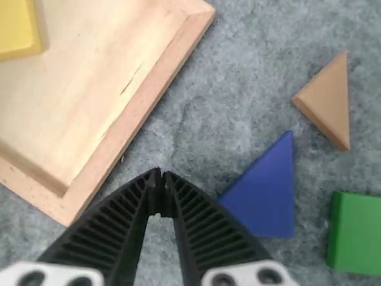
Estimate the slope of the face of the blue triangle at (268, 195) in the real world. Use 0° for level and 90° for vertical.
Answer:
2 deg.
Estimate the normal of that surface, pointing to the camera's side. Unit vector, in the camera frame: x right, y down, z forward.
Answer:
(0.03, -0.02, -1.00)
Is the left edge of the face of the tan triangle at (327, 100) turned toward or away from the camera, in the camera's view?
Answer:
Toward.
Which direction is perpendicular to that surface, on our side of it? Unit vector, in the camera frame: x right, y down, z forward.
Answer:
(0.12, -0.07, -0.99)
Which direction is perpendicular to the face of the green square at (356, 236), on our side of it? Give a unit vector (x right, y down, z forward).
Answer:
(0.04, -0.01, -1.00)
